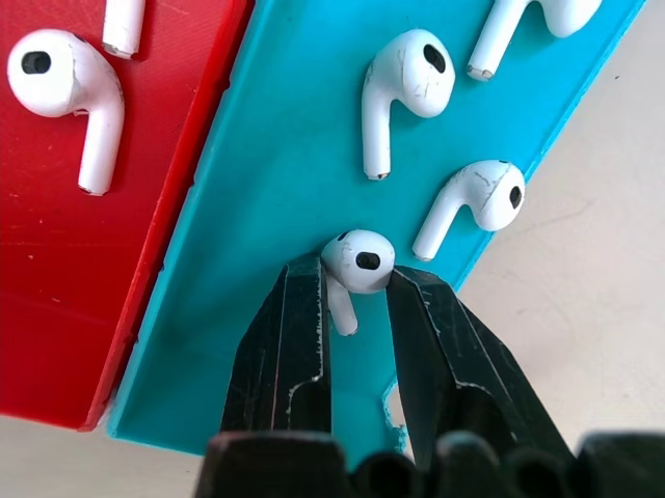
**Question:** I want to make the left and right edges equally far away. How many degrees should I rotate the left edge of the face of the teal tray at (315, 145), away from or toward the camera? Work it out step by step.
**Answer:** Normal (right, down, forward): [0.17, 0.40, -0.90]
Result: turn it 8 degrees away from the camera

